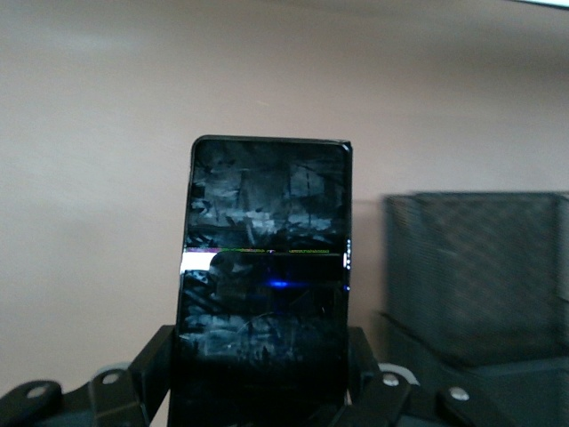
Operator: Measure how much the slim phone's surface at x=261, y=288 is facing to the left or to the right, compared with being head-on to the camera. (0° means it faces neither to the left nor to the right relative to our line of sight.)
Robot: 5° left
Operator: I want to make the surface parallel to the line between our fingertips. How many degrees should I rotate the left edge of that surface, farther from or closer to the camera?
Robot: Turn it 2° closer to the camera
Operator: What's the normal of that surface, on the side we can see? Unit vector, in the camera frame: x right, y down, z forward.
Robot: (-0.03, -0.13, -0.99)
